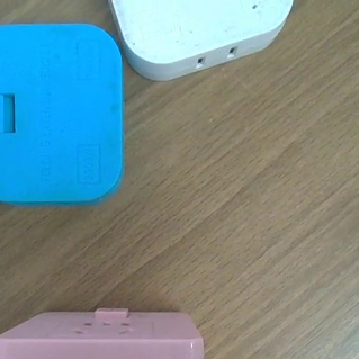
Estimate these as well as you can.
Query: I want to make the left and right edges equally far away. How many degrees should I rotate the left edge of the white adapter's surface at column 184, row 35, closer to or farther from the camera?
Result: Turn it farther from the camera by 5 degrees.
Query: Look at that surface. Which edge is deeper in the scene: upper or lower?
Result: Upper.
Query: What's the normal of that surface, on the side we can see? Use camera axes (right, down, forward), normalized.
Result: (0.08, -0.12, -0.99)
